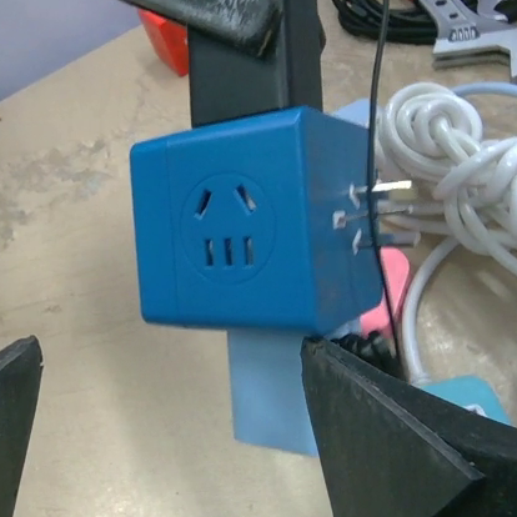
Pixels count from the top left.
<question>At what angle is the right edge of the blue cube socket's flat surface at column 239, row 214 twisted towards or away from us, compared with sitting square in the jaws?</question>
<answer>36 degrees towards</answer>
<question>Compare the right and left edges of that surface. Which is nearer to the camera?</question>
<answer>Right</answer>
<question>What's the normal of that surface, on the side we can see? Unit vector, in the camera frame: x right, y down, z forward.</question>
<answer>[-0.46, 0.06, -0.89]</answer>
